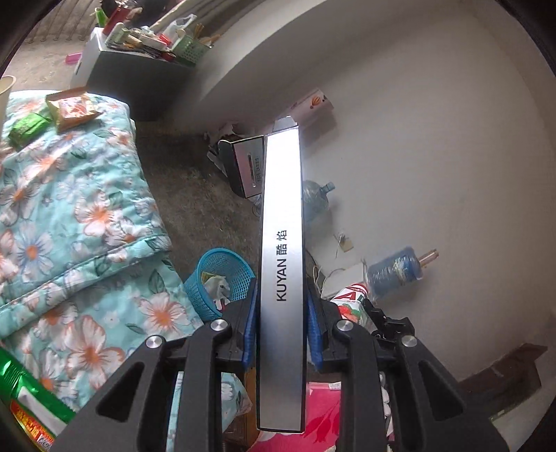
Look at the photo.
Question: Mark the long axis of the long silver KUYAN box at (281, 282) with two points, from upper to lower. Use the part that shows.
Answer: (280, 126) and (280, 434)

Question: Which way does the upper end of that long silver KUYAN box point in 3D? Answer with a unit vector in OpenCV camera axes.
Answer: (0.01, -0.87, 0.49)

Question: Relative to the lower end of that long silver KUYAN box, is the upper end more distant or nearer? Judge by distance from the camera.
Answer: more distant

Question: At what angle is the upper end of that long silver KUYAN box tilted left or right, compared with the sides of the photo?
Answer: 0°

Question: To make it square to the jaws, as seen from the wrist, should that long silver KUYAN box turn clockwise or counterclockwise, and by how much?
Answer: 0°

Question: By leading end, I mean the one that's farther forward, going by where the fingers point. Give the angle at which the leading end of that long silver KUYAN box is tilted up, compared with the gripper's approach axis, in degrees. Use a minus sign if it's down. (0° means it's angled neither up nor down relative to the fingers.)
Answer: 47

